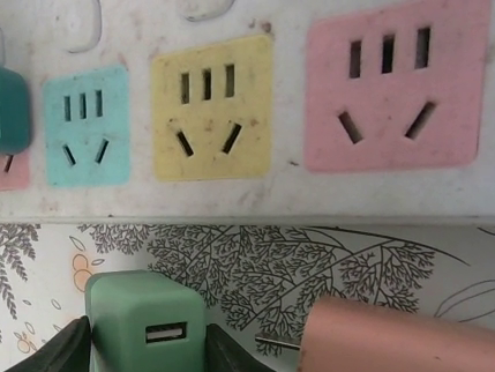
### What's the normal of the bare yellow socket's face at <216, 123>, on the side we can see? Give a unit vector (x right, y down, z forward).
(-0.35, -0.02, -0.94)

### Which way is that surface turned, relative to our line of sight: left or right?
Left

